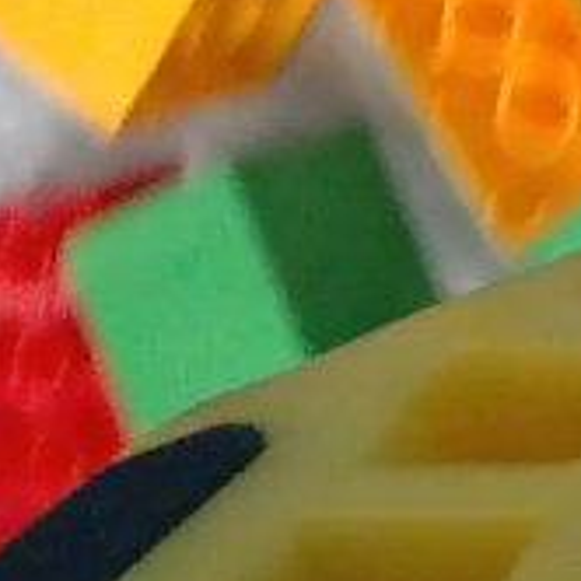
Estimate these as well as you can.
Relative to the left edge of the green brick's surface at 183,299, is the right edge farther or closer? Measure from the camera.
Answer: Closer.
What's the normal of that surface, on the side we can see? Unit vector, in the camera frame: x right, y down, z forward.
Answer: [-0.60, 0.28, -0.75]
